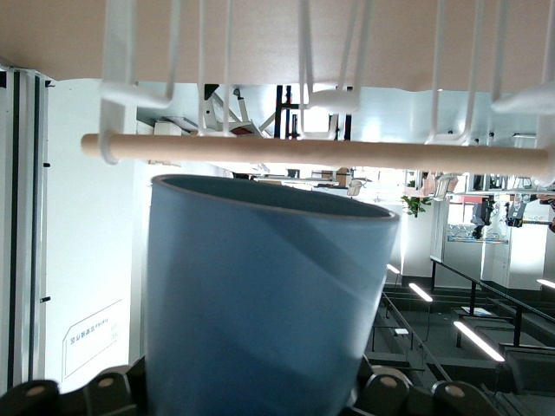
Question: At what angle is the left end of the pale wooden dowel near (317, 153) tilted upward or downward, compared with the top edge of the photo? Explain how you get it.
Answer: Ends: left (110, 145); right (550, 163)
Result: 2° up

